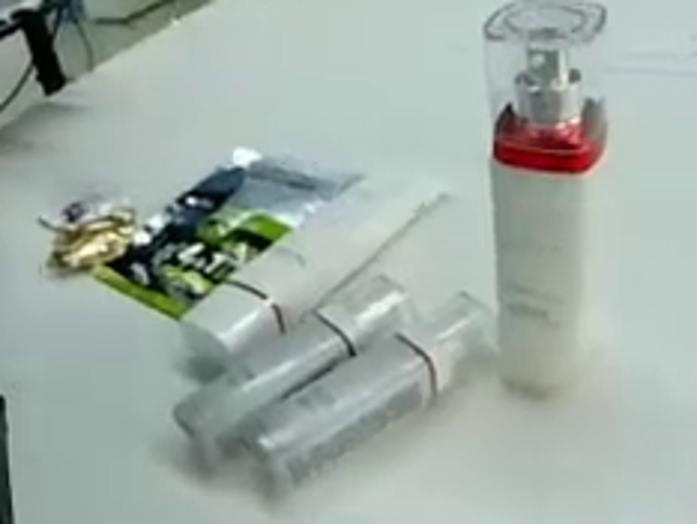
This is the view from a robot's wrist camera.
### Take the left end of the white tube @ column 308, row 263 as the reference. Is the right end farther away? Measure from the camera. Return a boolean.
True

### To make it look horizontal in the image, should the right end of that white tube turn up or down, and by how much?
Turn it 38 deg down

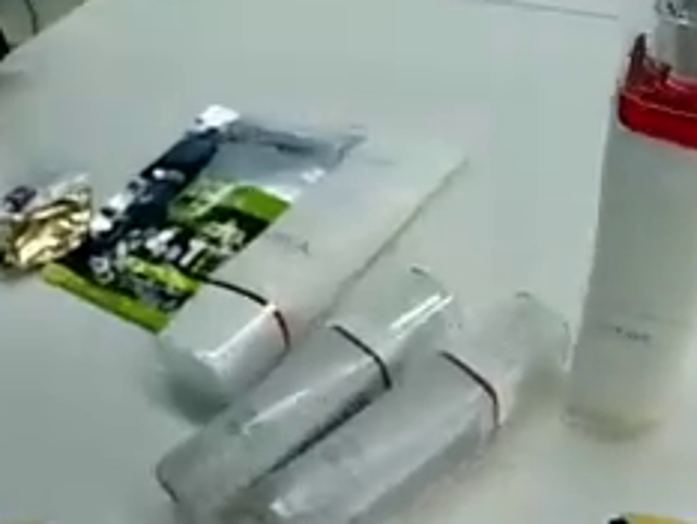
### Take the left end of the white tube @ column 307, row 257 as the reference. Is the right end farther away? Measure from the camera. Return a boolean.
True

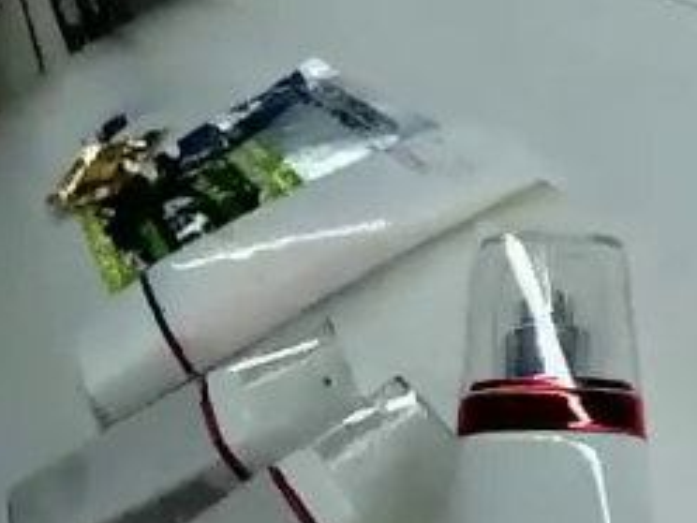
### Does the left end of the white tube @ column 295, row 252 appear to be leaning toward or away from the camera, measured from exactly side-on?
Toward

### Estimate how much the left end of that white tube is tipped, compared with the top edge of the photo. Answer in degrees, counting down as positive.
29

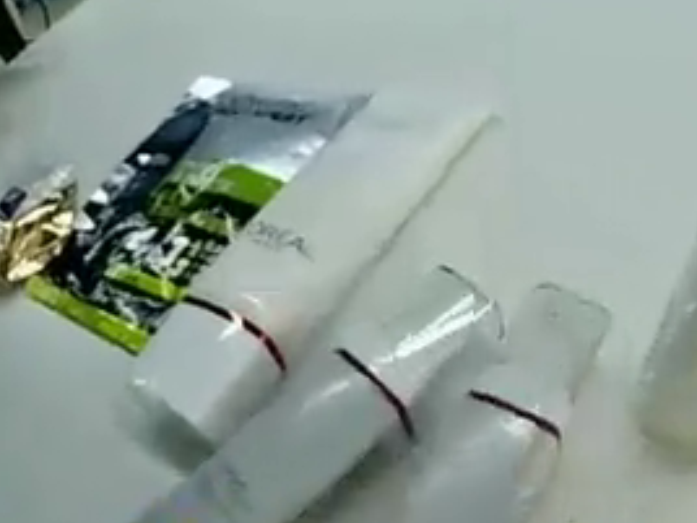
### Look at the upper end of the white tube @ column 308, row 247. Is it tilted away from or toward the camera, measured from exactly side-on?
Away

